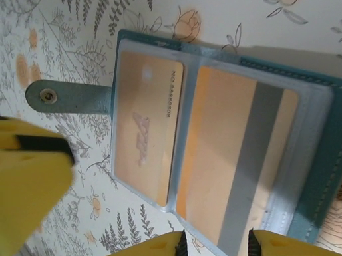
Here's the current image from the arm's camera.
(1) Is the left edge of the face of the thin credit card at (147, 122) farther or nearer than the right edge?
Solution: Farther.
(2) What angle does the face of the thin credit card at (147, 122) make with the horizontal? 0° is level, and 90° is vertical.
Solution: 1 deg.
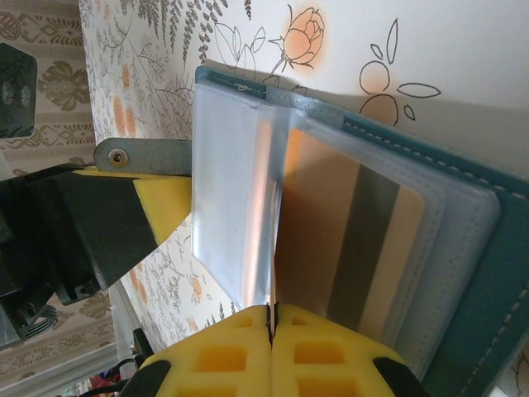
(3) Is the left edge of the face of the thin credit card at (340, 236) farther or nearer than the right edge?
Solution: Farther.
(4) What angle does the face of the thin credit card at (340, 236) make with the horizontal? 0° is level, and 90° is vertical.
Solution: 4 deg.
